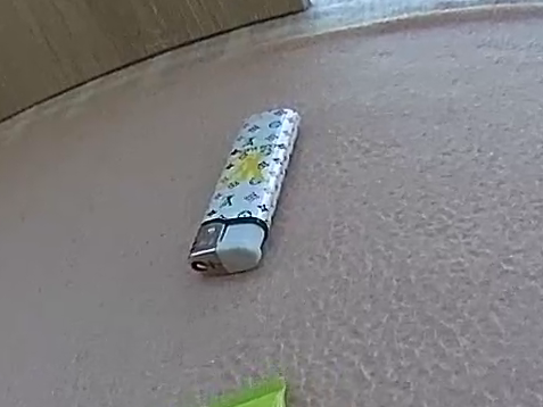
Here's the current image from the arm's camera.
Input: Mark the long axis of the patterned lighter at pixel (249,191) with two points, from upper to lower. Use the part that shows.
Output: (280,105) and (218,278)
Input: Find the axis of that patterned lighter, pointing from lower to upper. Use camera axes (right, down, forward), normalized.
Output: x=0.20, y=-0.66, z=0.73
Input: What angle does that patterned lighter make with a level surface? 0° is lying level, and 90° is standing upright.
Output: 2°
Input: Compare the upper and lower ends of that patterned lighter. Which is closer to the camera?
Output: the lower end
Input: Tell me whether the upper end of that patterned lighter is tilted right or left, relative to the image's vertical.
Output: right
